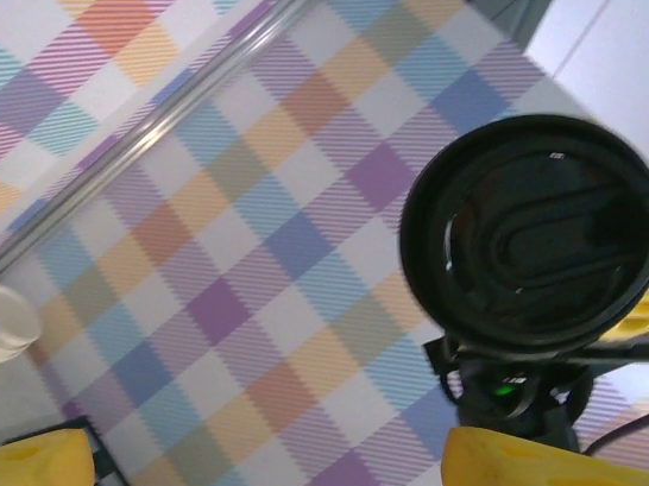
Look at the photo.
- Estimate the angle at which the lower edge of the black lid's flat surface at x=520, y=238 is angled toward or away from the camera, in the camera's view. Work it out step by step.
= Normal (right, down, forward): x=-0.06, y=0.10, z=-0.99
Result: away from the camera by 6 degrees
